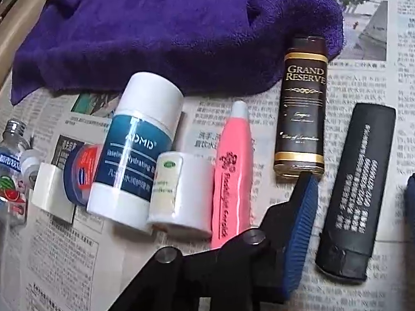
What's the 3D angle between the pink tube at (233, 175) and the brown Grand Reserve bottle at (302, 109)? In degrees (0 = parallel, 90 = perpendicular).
9 degrees

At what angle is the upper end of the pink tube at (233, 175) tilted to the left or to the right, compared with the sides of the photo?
to the right by 4 degrees

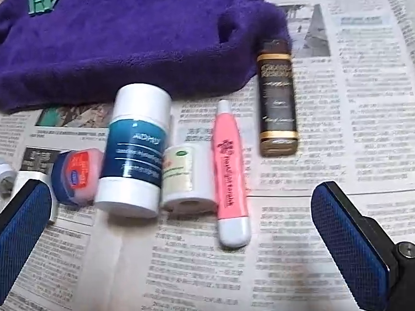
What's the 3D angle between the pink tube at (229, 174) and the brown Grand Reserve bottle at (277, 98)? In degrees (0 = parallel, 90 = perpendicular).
10 degrees

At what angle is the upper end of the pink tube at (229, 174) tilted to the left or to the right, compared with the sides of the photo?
to the left by 5 degrees

